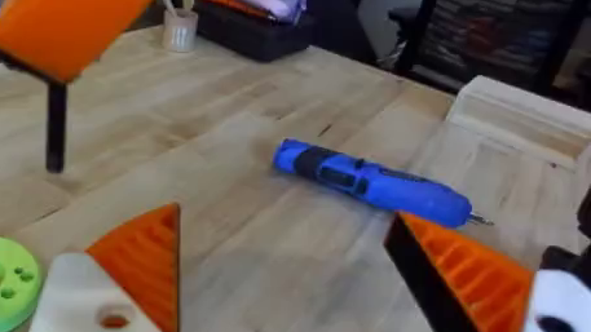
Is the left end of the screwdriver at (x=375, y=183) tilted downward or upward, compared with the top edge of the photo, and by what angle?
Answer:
upward by 19°
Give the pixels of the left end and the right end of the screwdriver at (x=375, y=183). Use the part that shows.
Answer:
(x=276, y=149) and (x=492, y=223)
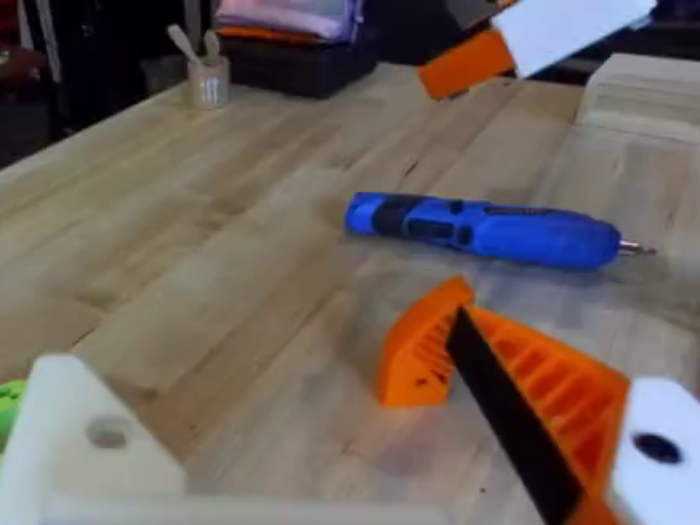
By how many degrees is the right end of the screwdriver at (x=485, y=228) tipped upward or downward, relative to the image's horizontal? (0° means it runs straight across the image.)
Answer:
downward by 9°
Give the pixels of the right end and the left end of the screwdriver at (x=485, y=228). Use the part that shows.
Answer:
(x=654, y=256) and (x=348, y=205)
